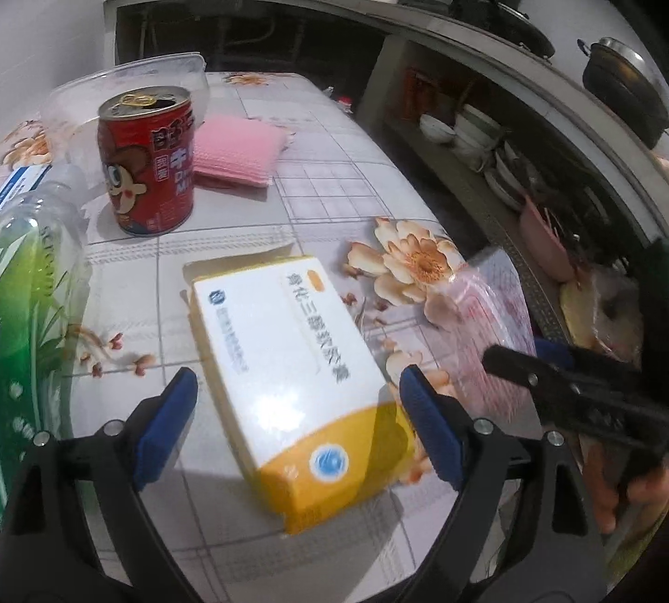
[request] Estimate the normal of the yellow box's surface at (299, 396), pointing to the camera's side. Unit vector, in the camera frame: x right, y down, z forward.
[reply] (0.34, -0.51, -0.79)
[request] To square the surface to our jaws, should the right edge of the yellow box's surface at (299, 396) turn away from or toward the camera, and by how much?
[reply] turn it toward the camera by 13 degrees
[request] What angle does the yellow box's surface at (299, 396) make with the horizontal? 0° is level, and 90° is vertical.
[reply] 2 degrees
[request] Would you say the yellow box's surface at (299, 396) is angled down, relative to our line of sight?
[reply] no
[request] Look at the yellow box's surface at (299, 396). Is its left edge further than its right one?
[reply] no
